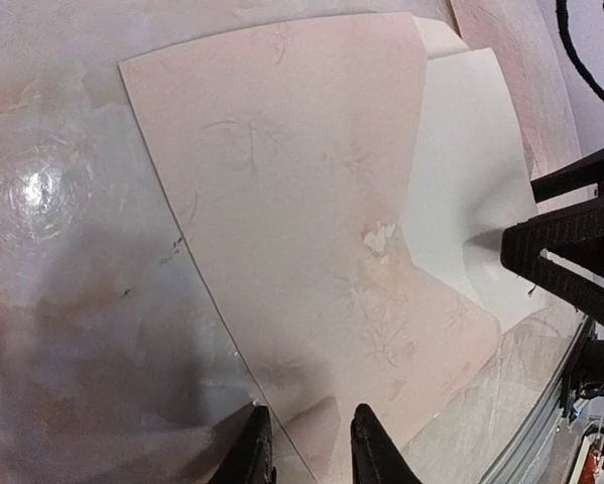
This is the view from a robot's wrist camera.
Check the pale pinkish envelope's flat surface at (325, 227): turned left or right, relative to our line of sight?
Right.
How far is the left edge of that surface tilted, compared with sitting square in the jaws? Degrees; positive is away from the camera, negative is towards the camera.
-36
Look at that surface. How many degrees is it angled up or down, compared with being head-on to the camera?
Up by 6 deg.
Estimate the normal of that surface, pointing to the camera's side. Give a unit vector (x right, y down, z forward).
(0.57, -0.04, -0.82)
